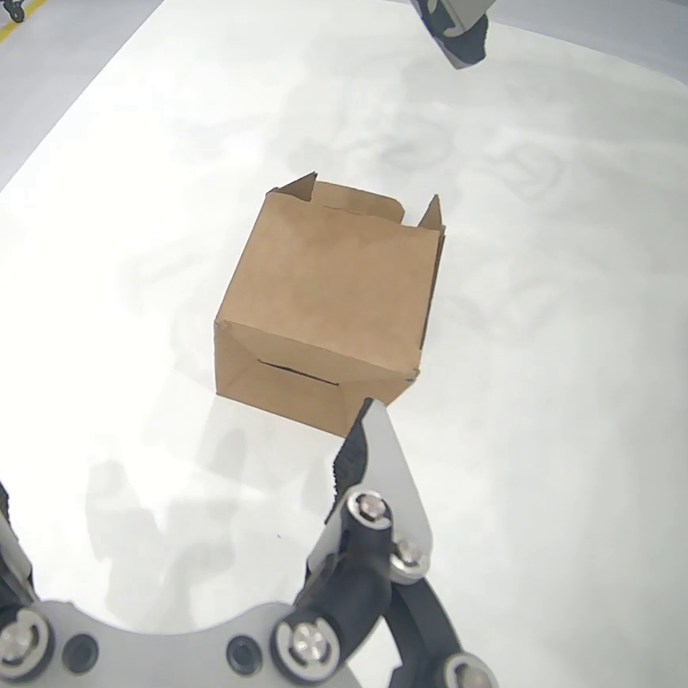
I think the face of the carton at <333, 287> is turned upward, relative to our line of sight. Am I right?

yep

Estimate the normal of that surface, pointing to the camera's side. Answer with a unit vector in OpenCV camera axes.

x=0.26, y=-0.49, z=-0.83

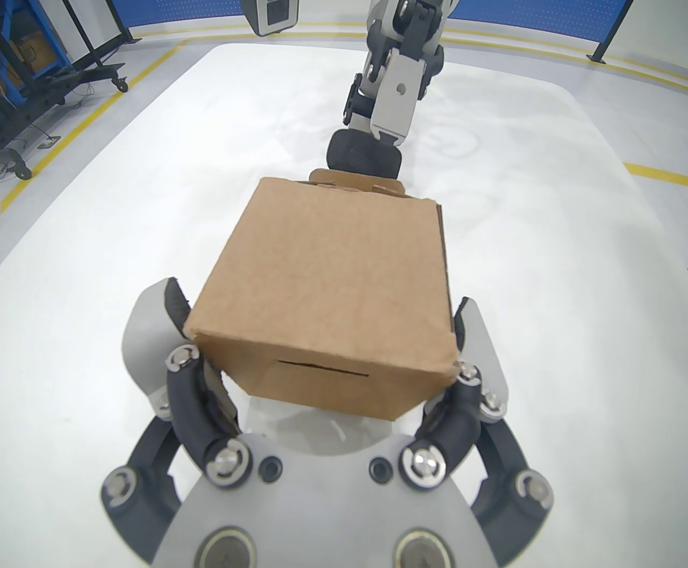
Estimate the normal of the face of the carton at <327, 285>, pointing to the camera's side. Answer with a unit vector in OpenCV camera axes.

x=0.08, y=-0.55, z=-0.83

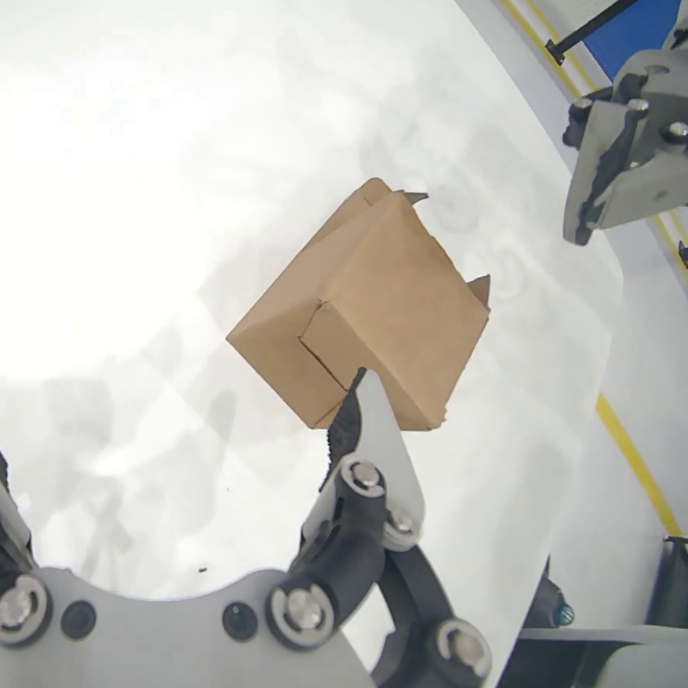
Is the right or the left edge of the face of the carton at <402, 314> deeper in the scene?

right

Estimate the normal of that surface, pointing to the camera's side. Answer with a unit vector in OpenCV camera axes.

x=0.70, y=-0.22, z=-0.68

